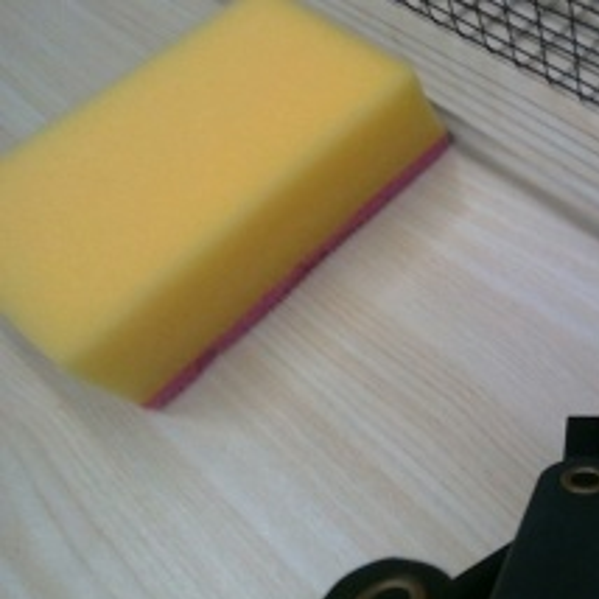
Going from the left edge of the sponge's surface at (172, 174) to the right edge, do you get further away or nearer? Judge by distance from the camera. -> Nearer
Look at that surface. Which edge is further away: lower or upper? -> The upper edge
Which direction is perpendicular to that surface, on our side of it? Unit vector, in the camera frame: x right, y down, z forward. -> [-0.44, -0.47, -0.76]
